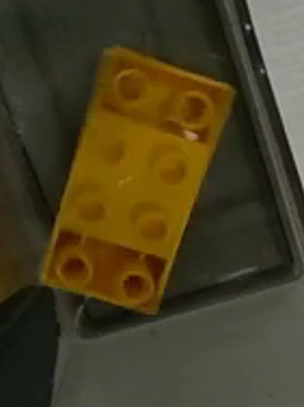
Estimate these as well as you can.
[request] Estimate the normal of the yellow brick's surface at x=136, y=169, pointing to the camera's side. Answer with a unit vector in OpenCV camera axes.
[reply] (-0.06, 0.09, -0.99)
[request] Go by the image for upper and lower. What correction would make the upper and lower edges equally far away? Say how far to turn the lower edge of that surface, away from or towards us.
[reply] Turn it 3 degrees towards us
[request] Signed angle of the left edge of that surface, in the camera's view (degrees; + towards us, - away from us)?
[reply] -5
